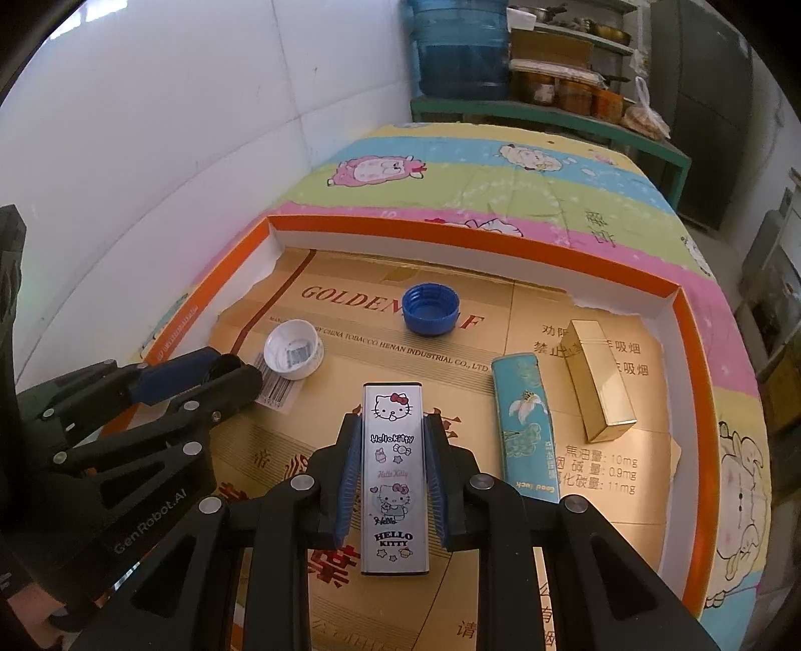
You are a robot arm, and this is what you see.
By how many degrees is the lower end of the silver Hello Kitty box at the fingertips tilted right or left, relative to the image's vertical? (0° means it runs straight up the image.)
2° right
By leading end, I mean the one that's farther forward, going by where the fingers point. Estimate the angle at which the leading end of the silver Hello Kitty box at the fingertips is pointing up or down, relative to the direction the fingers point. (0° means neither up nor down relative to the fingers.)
42° up
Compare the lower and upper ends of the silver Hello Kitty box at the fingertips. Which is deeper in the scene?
the upper end
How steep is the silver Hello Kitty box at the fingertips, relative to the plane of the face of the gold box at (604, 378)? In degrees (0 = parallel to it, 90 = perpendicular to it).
7°
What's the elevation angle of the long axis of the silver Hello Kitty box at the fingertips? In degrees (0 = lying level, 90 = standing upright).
5°
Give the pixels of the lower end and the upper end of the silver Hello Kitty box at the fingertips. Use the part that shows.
(398, 576) and (390, 382)
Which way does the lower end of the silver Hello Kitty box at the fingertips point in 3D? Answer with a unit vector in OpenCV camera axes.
x=0.05, y=0.80, z=-0.59
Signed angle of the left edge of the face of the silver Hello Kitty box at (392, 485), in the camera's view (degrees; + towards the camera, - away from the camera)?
-3
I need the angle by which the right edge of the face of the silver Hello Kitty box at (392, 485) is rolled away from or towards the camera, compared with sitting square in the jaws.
3° towards the camera
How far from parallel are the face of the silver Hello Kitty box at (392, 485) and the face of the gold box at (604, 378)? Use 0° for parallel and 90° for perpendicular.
8°
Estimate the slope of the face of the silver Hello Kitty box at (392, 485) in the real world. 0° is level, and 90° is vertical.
6°
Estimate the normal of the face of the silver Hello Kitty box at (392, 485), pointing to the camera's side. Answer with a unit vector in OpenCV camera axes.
x=-0.03, y=-0.59, z=-0.81
